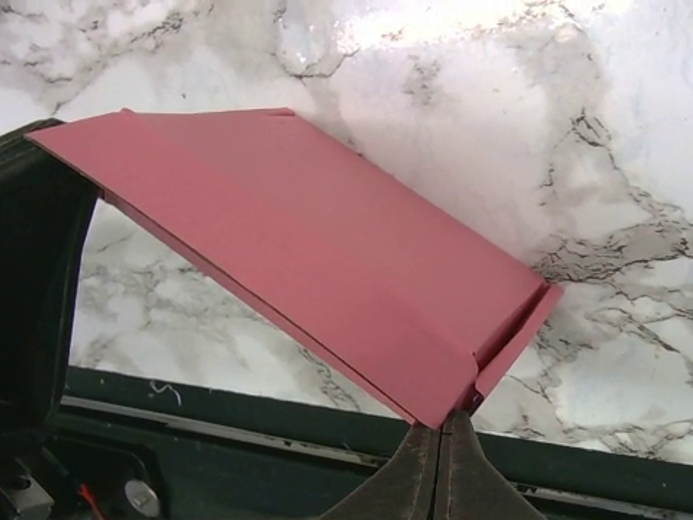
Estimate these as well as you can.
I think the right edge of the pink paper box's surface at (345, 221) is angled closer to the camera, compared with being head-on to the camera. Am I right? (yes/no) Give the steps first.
Normal (right, down, forward): [0.34, -0.79, -0.50]
Result: No.
